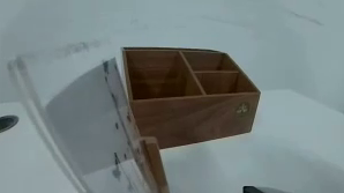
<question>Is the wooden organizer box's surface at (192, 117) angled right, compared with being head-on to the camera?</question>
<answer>Yes</answer>
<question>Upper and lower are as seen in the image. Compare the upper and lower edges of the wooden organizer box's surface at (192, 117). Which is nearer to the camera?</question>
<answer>Upper</answer>
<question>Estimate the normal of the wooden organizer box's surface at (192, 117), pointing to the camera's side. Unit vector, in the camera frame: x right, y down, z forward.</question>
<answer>x=0.27, y=0.40, z=-0.87</answer>
